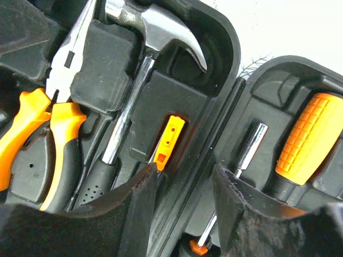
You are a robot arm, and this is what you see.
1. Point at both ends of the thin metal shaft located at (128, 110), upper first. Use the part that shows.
(149, 57) and (107, 163)
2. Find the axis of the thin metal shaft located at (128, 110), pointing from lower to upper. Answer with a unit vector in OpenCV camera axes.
[0.40, -0.90, -0.19]
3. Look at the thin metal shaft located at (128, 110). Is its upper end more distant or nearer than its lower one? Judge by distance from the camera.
Nearer.
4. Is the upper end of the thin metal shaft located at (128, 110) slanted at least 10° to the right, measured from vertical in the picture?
Yes.
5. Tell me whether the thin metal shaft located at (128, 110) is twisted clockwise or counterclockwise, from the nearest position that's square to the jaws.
Clockwise.
